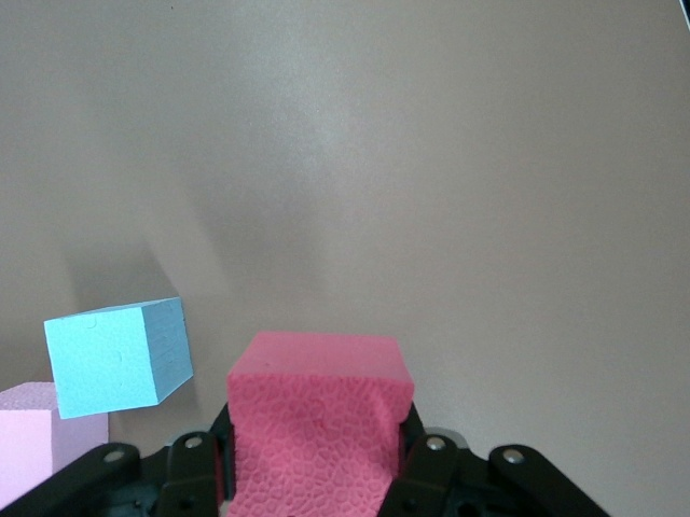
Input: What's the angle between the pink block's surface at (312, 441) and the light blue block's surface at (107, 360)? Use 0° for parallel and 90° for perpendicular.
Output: 9 degrees
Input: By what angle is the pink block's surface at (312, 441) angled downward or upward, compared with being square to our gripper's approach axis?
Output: 5 degrees down
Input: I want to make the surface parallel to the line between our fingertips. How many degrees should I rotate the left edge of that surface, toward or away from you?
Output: Turn it 1 degree away from me
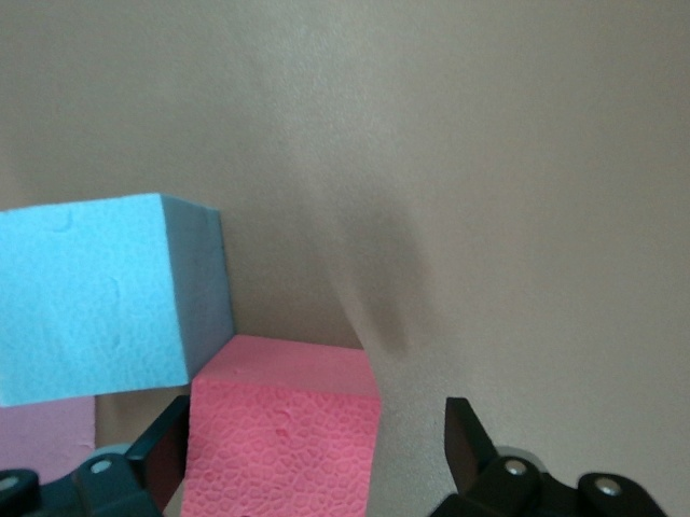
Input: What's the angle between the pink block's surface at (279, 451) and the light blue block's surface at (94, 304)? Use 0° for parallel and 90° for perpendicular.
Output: 2 degrees
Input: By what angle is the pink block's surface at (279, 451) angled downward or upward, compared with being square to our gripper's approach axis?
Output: 2 degrees up
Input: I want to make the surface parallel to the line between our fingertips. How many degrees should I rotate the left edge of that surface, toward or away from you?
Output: Turn it 2 degrees away from me
